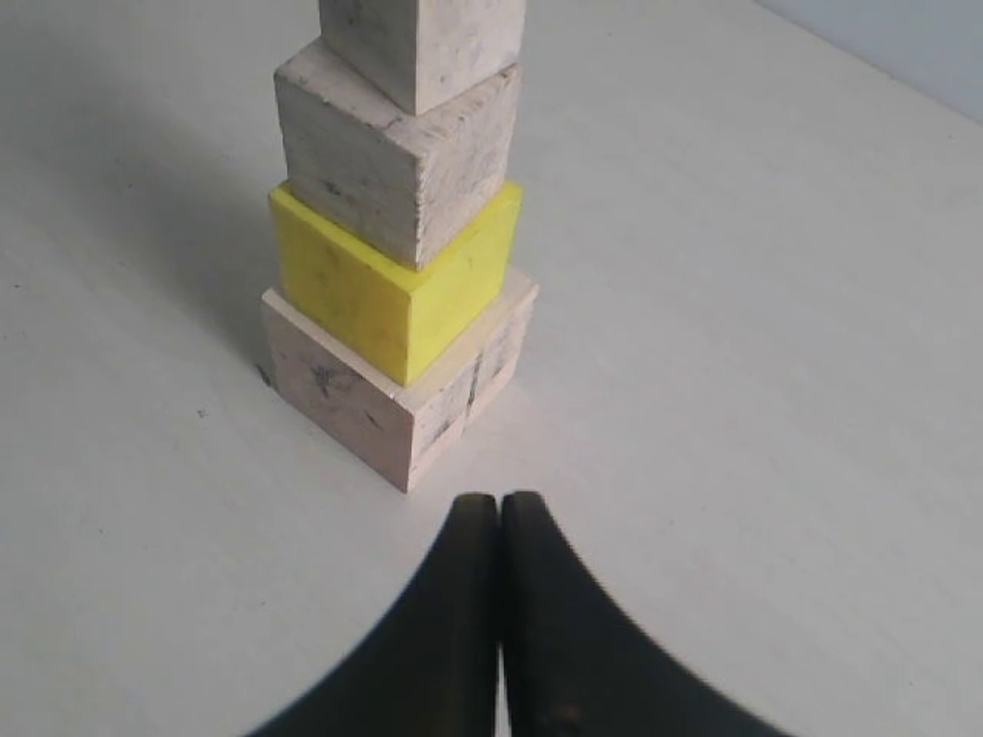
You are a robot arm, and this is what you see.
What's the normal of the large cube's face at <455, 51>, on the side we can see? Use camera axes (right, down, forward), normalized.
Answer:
(0.70, 0.65, -0.28)
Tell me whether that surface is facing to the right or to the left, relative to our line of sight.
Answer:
Right.
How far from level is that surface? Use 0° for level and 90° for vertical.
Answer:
89 degrees.
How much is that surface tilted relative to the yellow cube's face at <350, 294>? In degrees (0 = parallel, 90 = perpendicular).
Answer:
81 degrees.
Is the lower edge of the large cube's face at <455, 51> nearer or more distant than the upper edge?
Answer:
More distant.
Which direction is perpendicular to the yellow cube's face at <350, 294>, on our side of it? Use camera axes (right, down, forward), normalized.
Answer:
(-0.58, 0.65, -0.49)
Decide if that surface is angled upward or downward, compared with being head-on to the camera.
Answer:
Down.
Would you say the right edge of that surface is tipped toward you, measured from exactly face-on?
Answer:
Yes.
